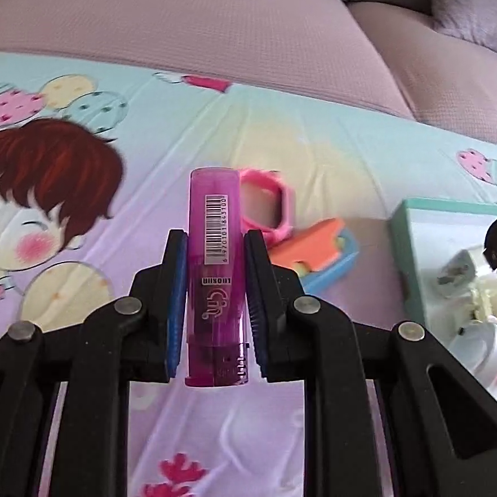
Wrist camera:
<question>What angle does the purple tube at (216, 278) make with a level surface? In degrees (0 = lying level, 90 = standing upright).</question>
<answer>20°</answer>
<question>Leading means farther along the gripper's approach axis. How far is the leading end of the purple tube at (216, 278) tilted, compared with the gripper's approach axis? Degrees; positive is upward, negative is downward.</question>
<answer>51</answer>
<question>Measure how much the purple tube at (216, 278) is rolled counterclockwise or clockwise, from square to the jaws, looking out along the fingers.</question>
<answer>1° CCW</answer>
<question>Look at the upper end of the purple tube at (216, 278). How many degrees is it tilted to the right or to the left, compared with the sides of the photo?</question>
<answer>1° left</answer>
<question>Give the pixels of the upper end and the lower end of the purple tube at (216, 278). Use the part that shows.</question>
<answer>(215, 168) and (217, 386)</answer>
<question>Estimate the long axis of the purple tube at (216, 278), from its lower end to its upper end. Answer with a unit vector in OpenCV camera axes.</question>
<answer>(-0.04, -0.99, 0.14)</answer>
